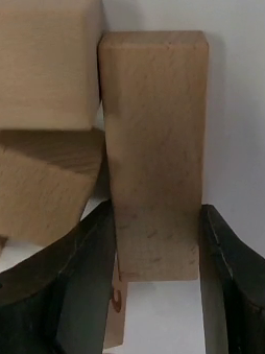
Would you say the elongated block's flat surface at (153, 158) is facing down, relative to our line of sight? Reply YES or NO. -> YES
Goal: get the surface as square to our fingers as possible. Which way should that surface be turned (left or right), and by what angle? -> Turn it 4° left
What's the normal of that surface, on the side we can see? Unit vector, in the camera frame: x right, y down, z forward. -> x=-0.02, y=0.56, z=-0.83
